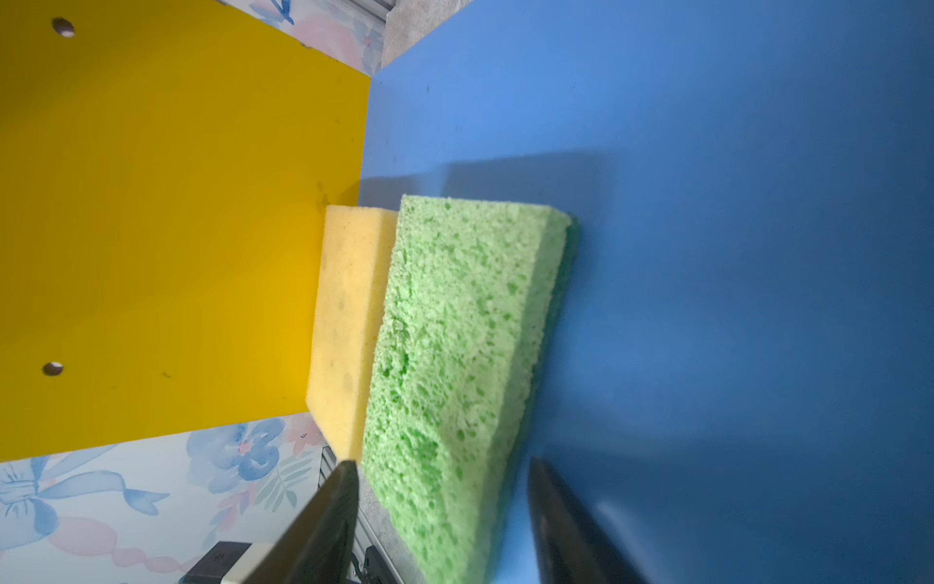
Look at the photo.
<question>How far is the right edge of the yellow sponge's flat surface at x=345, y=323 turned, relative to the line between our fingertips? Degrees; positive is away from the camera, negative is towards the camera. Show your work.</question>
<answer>Normal (right, down, forward): x=-0.72, y=-0.04, z=-0.69
Line between the fingertips: x=1.00, y=0.00, z=0.08
Result: -51</answer>
